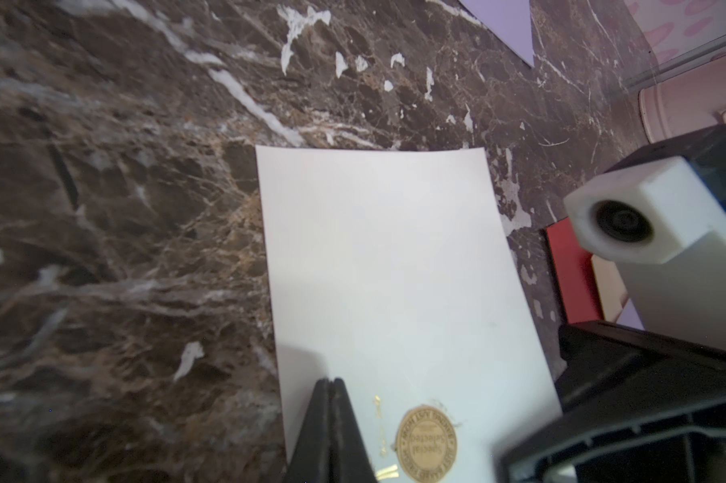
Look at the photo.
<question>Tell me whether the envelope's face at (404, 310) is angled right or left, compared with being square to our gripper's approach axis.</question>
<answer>right</answer>
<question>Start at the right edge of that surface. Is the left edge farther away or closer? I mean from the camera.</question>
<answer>closer</answer>
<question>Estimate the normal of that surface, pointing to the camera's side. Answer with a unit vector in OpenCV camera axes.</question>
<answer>(0.57, -0.16, -0.81)</answer>
